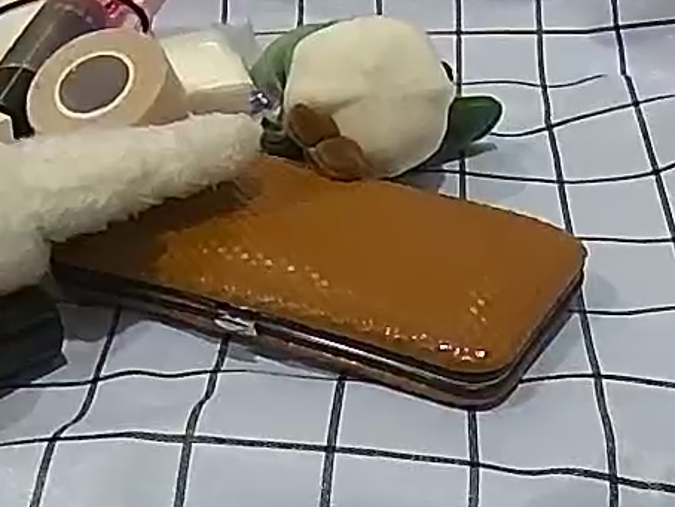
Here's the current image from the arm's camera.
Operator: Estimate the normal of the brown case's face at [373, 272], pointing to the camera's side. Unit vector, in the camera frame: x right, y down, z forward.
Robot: [-0.01, -0.80, -0.59]
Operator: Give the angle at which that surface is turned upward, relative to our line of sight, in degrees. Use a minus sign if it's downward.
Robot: 53
